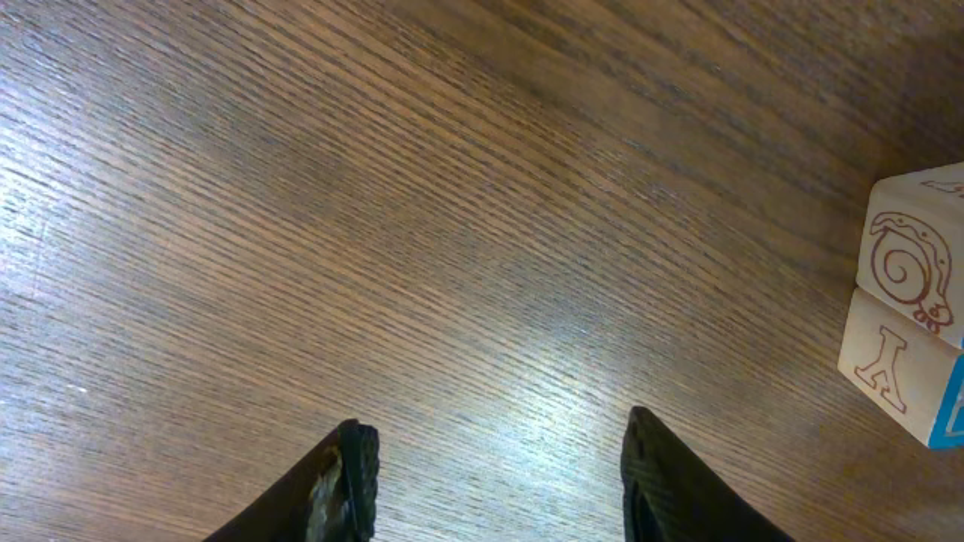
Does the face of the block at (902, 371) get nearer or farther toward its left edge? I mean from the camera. farther
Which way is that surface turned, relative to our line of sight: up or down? down
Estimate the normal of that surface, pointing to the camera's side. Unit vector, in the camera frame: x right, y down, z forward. (-0.98, 0.18, 0.02)
